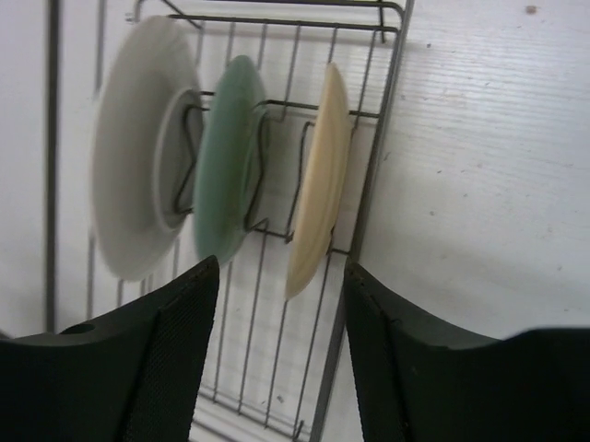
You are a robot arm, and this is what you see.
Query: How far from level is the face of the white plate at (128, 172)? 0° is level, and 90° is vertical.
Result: 88°
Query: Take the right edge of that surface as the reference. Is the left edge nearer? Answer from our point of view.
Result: yes
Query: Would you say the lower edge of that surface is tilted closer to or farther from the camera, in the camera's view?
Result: farther
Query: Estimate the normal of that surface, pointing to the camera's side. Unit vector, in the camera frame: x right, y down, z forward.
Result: (0.89, 0.26, -0.37)
